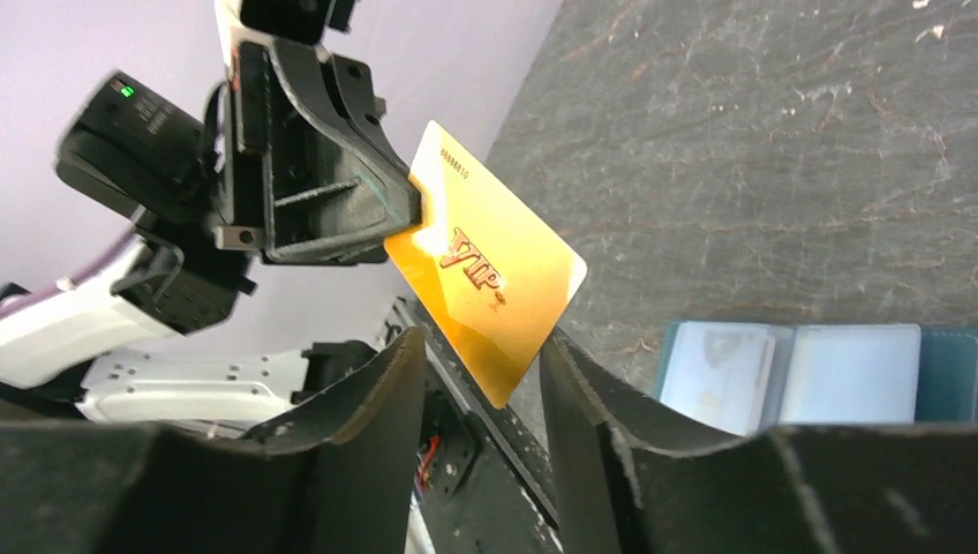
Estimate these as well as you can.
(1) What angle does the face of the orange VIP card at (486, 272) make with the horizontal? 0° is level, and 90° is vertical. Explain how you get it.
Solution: Normal (right, down, forward): (-0.70, -0.05, -0.71)
Up: (-0.82, -0.37, -0.45)
Result: 25°.
